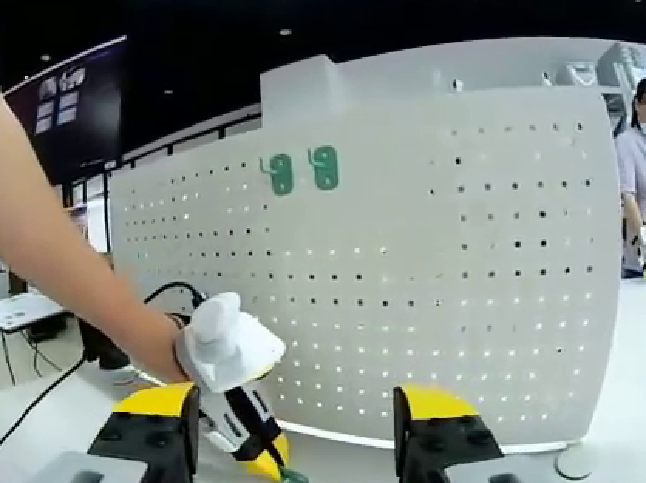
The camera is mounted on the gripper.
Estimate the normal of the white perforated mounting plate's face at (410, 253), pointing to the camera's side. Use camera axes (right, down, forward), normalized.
[-0.39, 0.09, -0.91]

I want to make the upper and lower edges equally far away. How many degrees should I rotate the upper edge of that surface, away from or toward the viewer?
Turn it 7° away from the viewer

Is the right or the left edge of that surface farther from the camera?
The left edge

